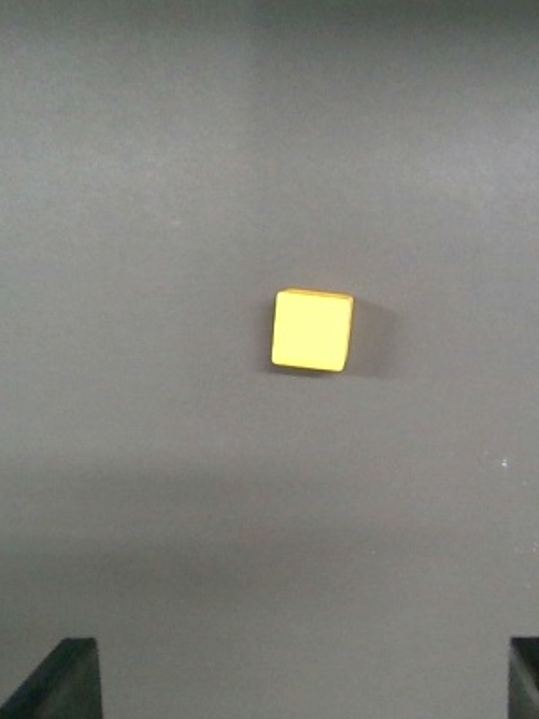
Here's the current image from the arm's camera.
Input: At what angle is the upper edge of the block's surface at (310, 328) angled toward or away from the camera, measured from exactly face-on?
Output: 4 degrees toward the camera
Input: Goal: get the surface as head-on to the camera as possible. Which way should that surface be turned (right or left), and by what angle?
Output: turn it 2 degrees right
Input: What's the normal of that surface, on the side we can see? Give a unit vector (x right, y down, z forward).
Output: x=-0.09, y=0.12, z=-0.99
